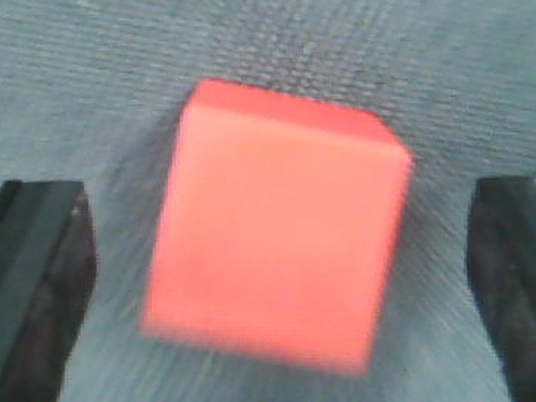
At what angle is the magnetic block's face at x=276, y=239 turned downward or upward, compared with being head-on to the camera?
down by 17°
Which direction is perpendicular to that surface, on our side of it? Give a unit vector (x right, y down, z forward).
[0.05, 0.24, -0.97]
